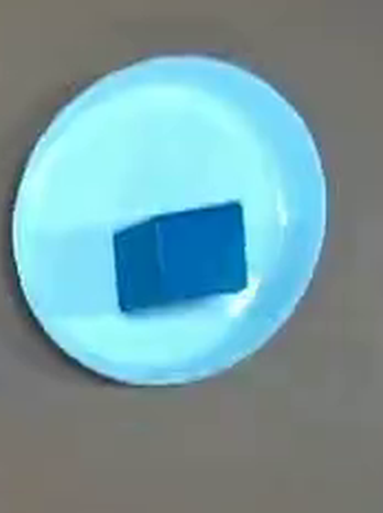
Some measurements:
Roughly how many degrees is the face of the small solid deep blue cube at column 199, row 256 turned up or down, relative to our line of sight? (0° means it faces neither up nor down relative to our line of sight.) 7 degrees up.
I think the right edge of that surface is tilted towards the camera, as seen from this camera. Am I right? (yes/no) No.
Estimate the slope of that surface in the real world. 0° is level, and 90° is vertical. 5 degrees.
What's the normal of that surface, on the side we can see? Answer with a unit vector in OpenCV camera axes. x=0.43, y=-0.12, z=-0.90
